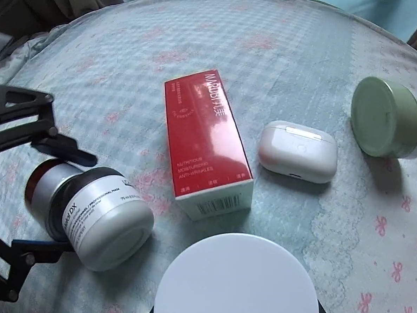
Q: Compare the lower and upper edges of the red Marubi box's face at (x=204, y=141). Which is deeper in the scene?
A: the upper edge
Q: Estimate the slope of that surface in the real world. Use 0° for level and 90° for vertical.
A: 1°
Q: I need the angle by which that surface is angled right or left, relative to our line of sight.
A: 12° left
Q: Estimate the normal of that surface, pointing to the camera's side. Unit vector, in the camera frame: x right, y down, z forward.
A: [-0.15, -0.50, -0.85]
